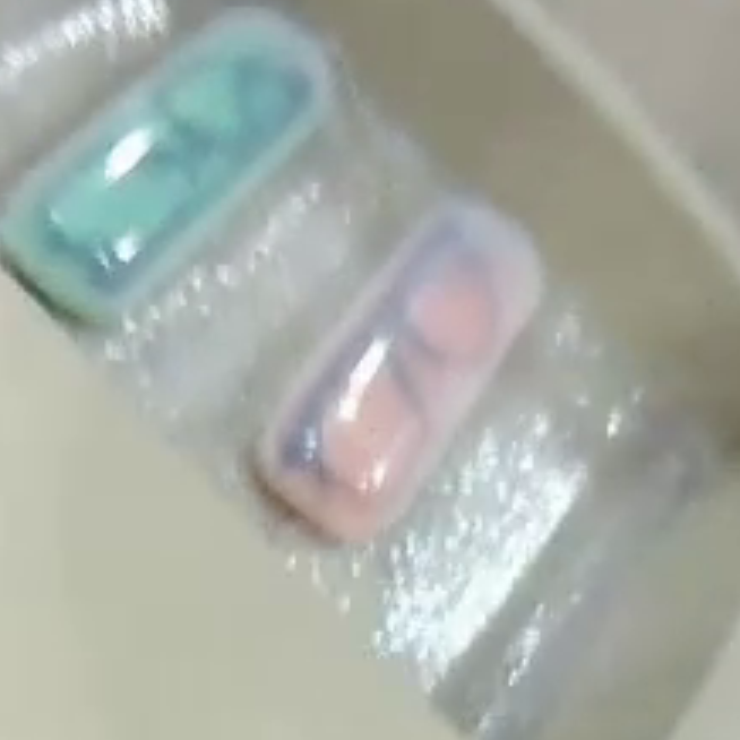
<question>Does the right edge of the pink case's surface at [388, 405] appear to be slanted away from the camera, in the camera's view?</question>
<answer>yes</answer>
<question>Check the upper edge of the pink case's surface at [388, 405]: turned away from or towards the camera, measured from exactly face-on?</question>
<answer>away</answer>
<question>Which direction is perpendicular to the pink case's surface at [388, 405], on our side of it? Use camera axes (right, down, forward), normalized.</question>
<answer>[0.45, -0.33, -0.83]</answer>
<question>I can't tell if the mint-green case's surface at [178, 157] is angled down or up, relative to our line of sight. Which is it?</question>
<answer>up</answer>
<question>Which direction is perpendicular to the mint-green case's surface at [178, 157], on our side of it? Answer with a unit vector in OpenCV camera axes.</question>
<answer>[0.42, -0.36, -0.83]</answer>
